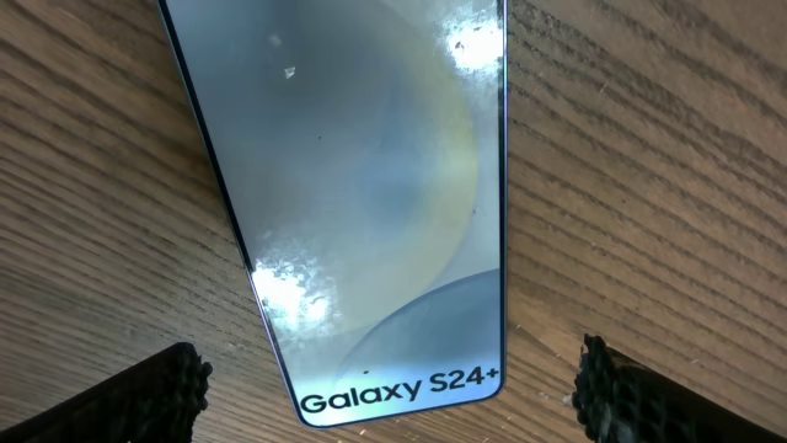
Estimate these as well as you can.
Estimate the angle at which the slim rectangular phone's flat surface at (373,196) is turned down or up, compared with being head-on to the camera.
21 deg down
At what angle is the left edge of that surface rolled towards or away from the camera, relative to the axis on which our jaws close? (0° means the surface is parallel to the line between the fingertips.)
6 deg towards
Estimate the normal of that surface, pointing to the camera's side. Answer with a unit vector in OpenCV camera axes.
(0.11, 0.42, -0.90)
